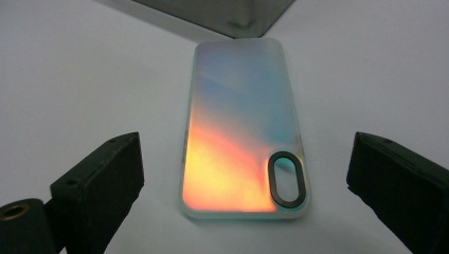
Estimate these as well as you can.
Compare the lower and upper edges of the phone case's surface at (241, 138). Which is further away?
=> The upper edge
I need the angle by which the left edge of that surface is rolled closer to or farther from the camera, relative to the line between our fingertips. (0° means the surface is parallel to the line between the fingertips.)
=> 2° farther from the camera
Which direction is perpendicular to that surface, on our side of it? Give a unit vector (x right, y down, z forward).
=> [-0.03, -0.54, -0.84]
